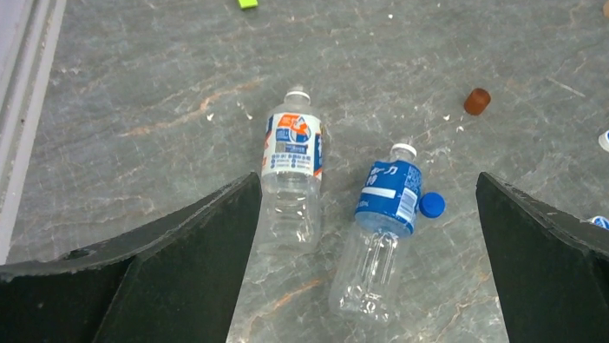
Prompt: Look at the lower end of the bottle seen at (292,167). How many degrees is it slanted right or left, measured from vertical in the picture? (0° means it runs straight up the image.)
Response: 5° left

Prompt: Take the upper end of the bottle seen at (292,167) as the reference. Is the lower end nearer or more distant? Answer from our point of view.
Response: nearer

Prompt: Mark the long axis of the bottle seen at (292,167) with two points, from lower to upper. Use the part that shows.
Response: (284,252) and (299,86)

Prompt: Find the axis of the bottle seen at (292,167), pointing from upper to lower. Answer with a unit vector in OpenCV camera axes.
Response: [-0.06, 0.93, -0.36]

